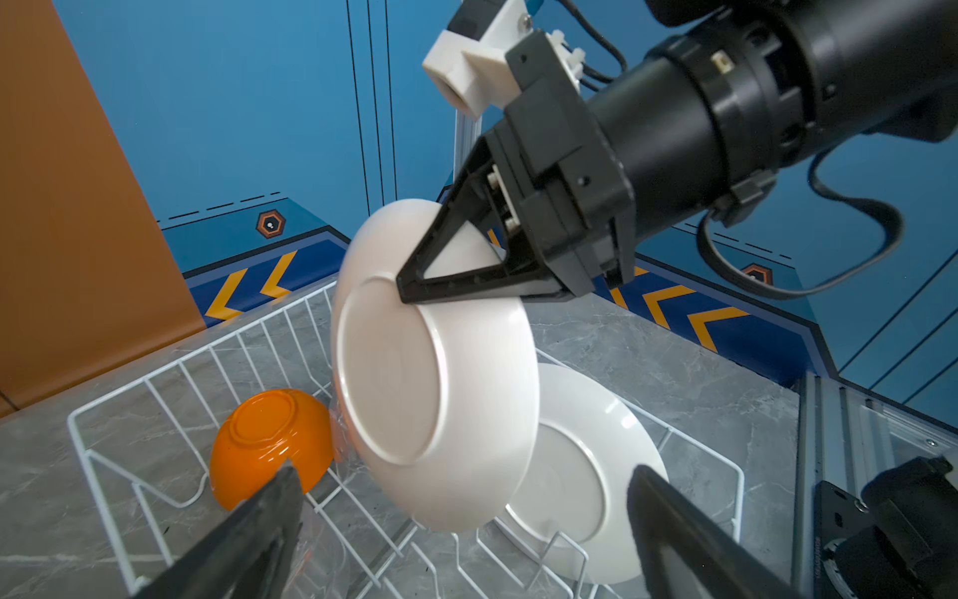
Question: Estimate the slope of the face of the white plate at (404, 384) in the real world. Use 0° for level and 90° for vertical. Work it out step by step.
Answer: Normal (right, down, forward): x=-0.60, y=0.06, z=-0.80
Up: x=0.09, y=-0.80, z=-0.59
Result: 68°.

